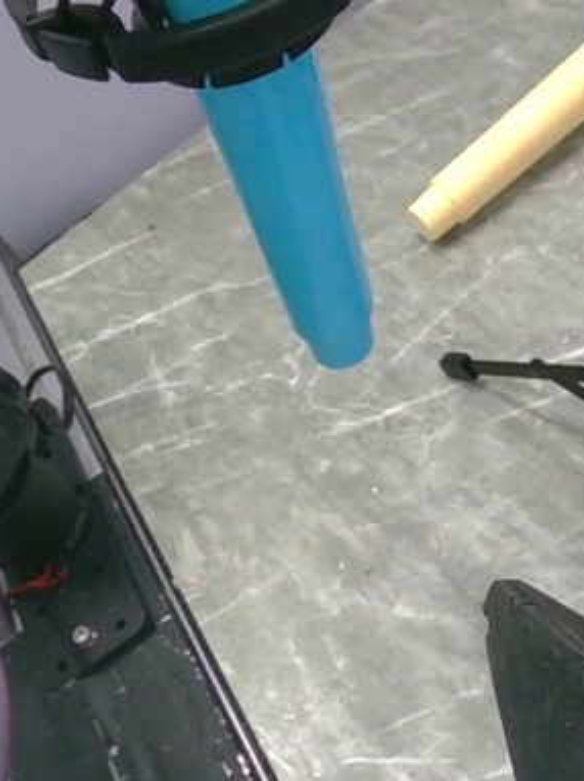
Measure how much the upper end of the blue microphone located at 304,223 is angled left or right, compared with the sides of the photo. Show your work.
Ends: upper 254,67; lower 350,366
Result: Left by 18°
